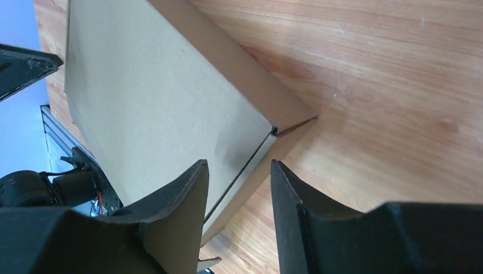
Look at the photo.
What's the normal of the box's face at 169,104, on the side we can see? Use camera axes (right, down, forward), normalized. (-0.60, 0.21, -0.77)
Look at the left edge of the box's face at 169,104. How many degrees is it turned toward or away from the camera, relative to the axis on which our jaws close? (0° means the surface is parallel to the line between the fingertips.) Away from the camera by 37°.
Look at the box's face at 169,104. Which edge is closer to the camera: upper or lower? The upper edge.
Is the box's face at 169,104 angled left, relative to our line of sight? Yes.
